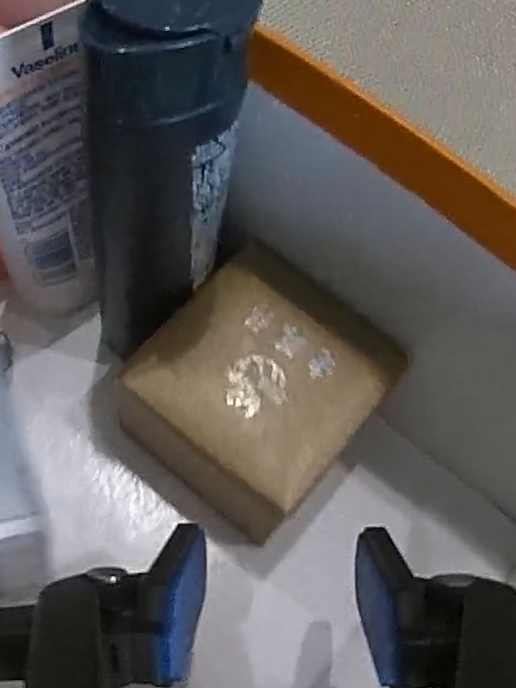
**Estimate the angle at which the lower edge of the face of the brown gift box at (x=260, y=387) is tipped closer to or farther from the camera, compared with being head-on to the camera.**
23° closer to the camera

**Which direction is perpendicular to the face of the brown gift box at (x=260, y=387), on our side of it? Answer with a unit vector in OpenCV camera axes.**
x=0.18, y=-0.44, z=-0.88

